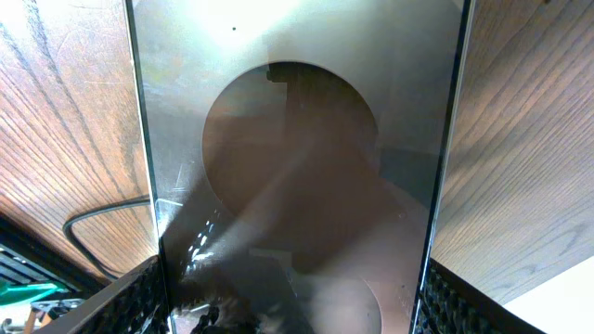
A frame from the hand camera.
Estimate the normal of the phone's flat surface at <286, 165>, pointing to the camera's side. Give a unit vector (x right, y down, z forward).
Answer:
x=-0.05, y=0.31, z=-0.95
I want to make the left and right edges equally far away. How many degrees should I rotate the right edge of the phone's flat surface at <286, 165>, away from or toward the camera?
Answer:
turn it 5° away from the camera
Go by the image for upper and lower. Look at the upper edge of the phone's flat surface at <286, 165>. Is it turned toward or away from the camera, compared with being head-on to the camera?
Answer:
toward
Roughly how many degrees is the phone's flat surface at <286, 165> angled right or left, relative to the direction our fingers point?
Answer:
2° left
